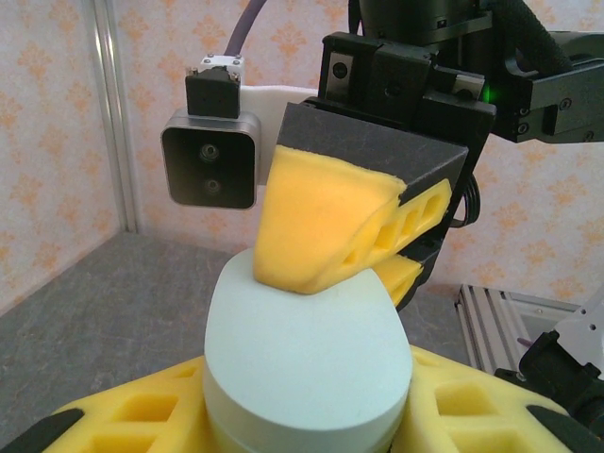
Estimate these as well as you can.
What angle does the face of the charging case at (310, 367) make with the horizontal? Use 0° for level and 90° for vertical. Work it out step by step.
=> Normal (right, down, forward): (0.11, -0.86, -0.49)
Up: (0.09, -0.88, -0.48)
Result: 2°
